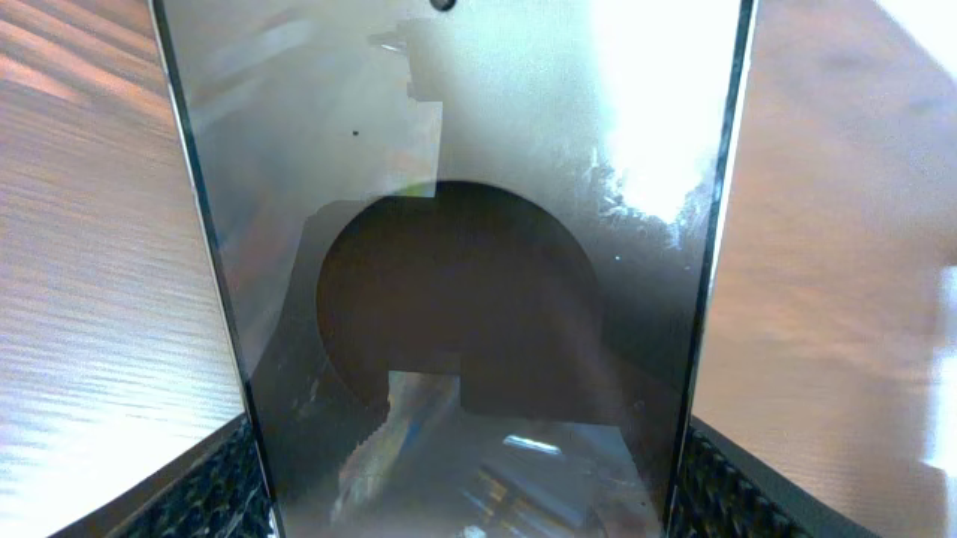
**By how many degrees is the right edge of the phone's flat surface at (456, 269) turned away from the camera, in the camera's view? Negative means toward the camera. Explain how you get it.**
Normal (right, down, forward): (-0.05, 0.31, -0.95)
Result: -6

